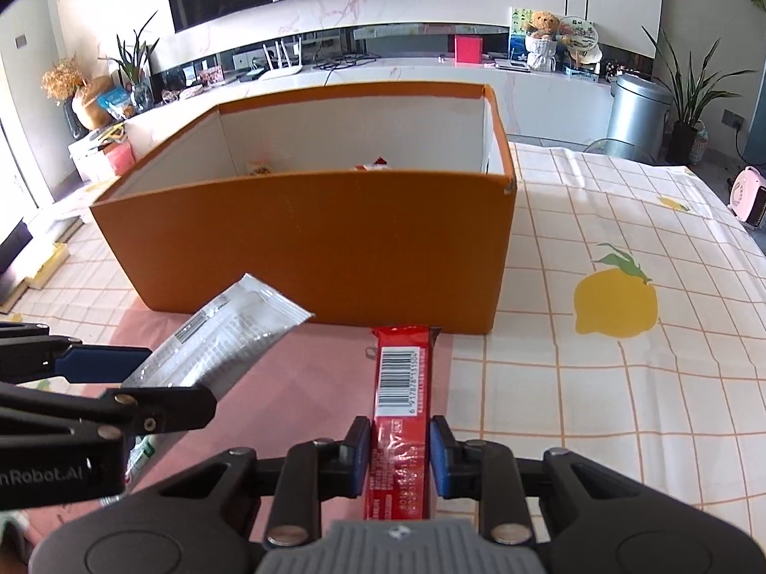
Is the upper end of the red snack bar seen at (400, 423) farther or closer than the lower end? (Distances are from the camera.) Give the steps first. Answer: Ends: upper (406, 325); lower (395, 520)
Axis, lower to upper (right, down, forward): [0.08, -0.74, 0.67]
Result: Farther.
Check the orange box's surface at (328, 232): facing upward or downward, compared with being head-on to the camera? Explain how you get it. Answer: Normal (right, down, forward): [-0.16, 0.69, -0.71]
Result: Down.
